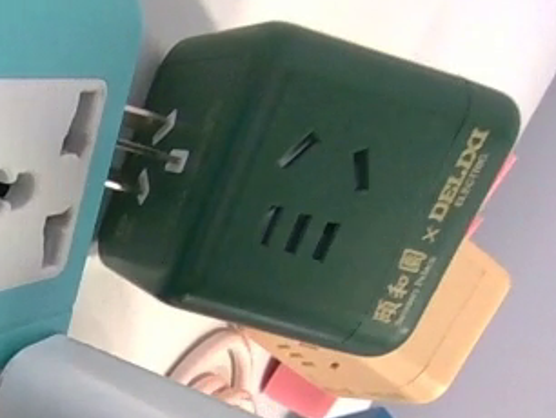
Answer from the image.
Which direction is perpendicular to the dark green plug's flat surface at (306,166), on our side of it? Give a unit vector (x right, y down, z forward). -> x=0.47, y=0.11, z=-0.88
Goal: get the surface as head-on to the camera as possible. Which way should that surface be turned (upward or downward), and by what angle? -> Turn it upward by 5°
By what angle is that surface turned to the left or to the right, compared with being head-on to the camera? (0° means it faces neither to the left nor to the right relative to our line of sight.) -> To the right by 29°
